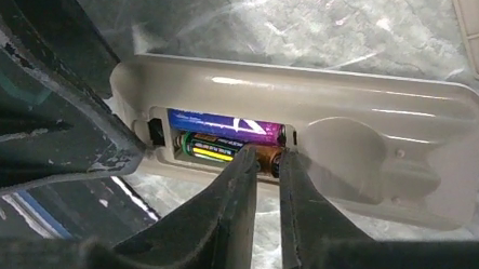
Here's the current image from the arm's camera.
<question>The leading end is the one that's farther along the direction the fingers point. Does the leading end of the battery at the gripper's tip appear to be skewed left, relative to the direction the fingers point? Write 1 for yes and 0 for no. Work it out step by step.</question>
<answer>Ends: left 167,117; right 285,136
Axis, right to left (right, down, forward): x=-0.90, y=-0.15, z=0.42
Fingers: x=0.06, y=-0.81, z=0.58
Result: 1</answer>
